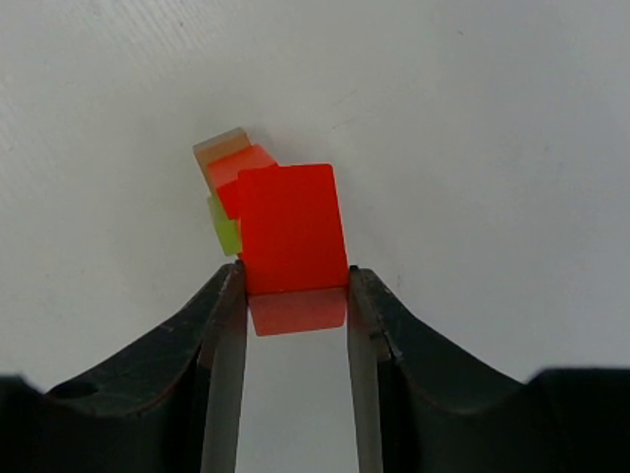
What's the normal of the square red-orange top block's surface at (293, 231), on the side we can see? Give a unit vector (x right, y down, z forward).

[0.11, -0.32, -0.94]

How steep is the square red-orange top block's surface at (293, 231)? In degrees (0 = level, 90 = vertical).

35 degrees

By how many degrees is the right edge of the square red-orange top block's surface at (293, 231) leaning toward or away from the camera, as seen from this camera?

4 degrees away

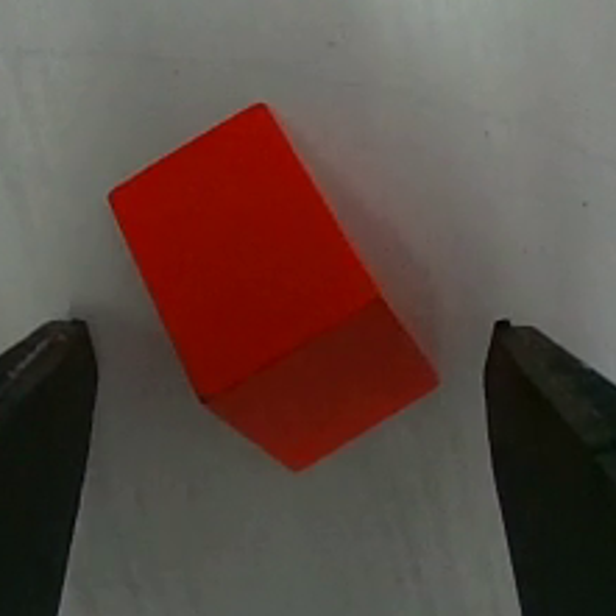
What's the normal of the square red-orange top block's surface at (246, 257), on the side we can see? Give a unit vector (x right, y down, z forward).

[-0.28, -0.39, -0.88]

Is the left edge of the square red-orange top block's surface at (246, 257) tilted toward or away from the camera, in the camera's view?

away

